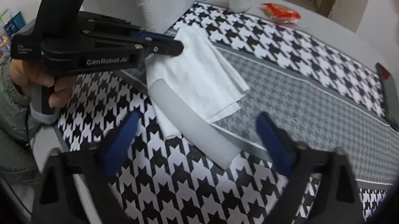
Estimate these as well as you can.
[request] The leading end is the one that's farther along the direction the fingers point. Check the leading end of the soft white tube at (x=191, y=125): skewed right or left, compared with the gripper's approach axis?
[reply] left
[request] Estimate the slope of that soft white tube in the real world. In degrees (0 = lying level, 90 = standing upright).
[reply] 2 degrees
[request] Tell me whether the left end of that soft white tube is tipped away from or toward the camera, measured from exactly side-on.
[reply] away
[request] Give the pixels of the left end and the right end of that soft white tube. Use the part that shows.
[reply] (x=152, y=84) and (x=233, y=162)
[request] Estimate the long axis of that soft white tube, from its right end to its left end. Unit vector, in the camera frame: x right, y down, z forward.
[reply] [-0.70, -0.64, 0.32]
